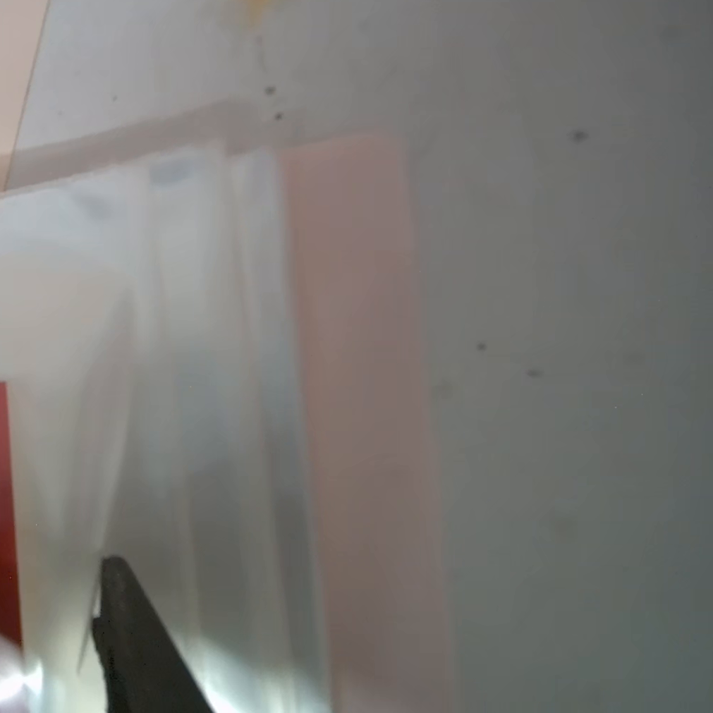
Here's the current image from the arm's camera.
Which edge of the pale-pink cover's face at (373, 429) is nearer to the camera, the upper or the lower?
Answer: Upper
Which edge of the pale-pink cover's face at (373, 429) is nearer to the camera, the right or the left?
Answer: Left
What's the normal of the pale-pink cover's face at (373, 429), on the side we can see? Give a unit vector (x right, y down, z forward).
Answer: [0.14, 0.10, -0.98]
